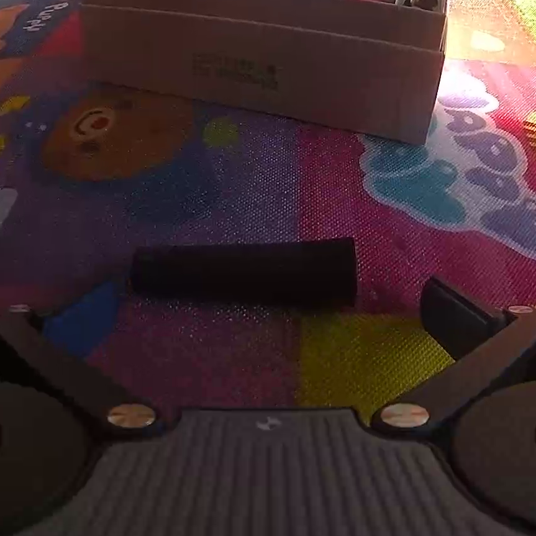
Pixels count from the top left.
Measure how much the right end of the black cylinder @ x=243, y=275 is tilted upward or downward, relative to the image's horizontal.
Down by 2 degrees.
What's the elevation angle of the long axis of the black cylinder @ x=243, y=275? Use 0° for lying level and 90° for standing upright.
5 degrees.
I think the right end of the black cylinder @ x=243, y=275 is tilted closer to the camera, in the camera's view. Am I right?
Yes.
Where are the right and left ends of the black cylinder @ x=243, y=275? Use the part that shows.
x=356, y=276 and x=129, y=270
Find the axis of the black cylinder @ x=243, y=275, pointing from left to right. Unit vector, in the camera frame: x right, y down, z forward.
x=0.99, y=0.02, z=-0.13
